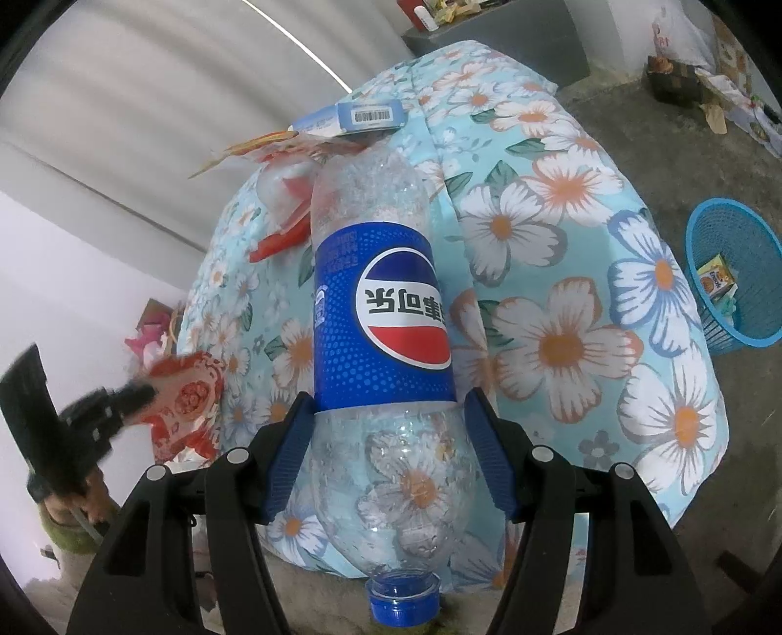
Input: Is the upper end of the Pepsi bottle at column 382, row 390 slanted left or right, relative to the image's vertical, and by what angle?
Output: left by 6 degrees
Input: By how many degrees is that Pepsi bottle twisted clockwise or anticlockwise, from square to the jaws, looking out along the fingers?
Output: anticlockwise by 7 degrees
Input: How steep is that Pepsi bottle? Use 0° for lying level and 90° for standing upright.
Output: 3 degrees
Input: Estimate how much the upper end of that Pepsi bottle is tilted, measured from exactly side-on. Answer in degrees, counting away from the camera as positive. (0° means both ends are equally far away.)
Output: 23
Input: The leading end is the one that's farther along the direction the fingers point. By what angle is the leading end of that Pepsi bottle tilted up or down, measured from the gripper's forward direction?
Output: up by 51 degrees
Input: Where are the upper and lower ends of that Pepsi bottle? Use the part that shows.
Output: column 362, row 148 and column 408, row 626
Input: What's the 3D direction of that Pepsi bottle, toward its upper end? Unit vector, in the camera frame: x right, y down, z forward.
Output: x=-0.10, y=-0.90, z=0.42
